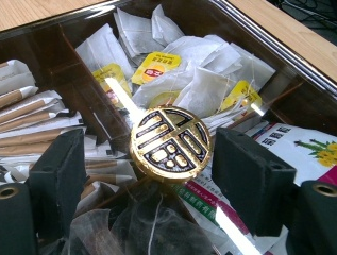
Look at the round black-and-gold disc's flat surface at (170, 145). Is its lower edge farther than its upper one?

Nope.

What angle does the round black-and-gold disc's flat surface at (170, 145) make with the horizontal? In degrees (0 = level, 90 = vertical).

5°.

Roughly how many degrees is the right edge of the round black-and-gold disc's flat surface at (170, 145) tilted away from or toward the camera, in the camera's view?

Away by 11°.

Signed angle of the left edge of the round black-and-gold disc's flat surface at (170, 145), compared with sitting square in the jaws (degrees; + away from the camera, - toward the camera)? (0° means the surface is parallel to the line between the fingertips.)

-1

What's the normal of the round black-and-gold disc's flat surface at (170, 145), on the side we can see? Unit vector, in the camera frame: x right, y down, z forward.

[0.17, -0.49, -0.85]

